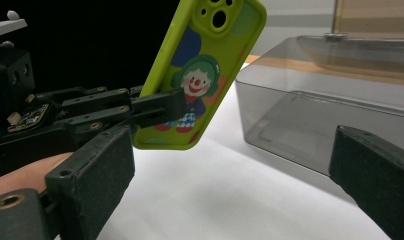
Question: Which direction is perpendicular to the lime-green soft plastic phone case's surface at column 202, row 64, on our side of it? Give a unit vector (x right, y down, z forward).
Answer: [0.49, 0.58, -0.66]

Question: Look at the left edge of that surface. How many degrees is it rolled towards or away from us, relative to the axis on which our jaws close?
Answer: 31 degrees towards

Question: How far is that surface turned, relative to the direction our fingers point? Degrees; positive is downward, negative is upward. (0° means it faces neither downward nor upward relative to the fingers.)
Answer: 24

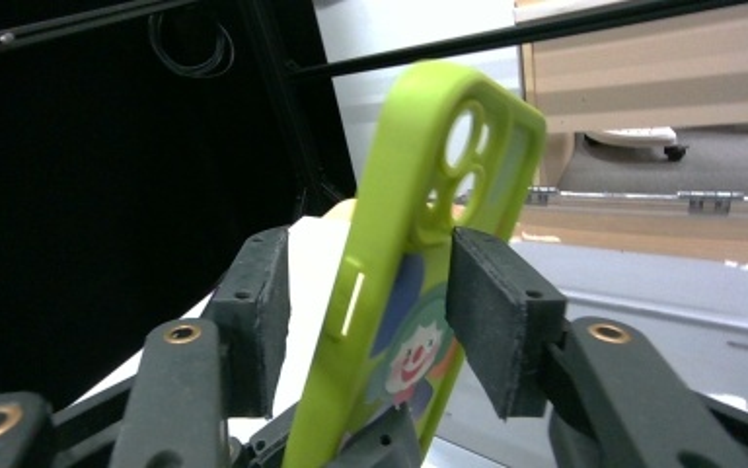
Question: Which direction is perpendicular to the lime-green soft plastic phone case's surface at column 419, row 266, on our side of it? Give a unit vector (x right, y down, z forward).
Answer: [0.76, 0.37, -0.53]

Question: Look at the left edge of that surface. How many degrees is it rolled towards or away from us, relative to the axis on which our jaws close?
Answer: 45 degrees towards

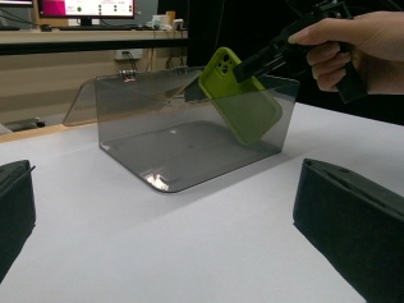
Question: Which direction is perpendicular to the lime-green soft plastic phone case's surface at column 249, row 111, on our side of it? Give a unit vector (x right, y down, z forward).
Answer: [0.71, 0.35, -0.61]

